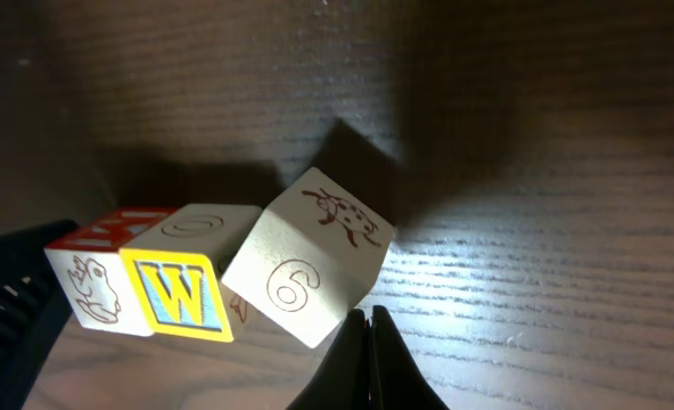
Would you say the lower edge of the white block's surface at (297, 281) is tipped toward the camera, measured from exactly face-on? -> No.
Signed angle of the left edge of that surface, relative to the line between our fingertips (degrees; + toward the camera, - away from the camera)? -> -10
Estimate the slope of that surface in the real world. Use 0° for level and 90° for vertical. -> 7°.
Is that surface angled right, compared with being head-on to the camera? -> No.
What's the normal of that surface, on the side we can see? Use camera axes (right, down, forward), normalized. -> x=-0.24, y=0.32, z=-0.91
